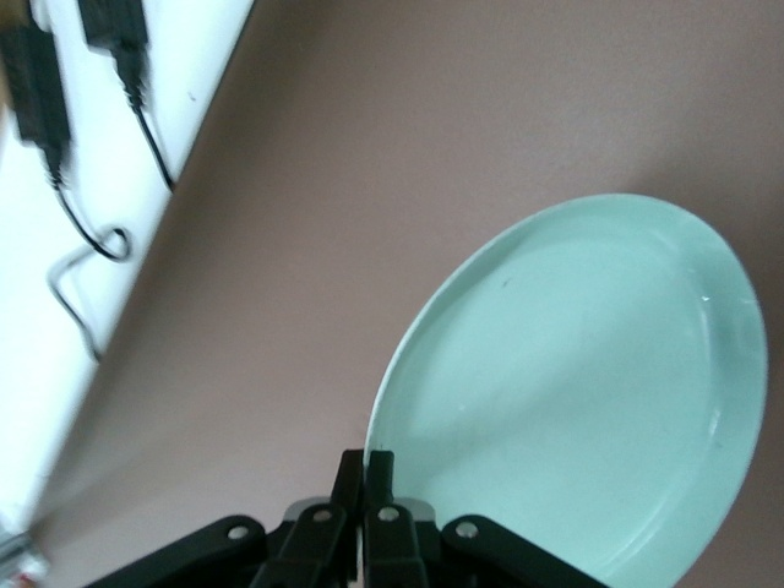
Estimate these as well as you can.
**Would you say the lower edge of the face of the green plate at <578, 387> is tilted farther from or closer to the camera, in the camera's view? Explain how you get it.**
Normal (right, down, forward): x=0.24, y=0.20, z=-0.95
Result: Farther from the camera.

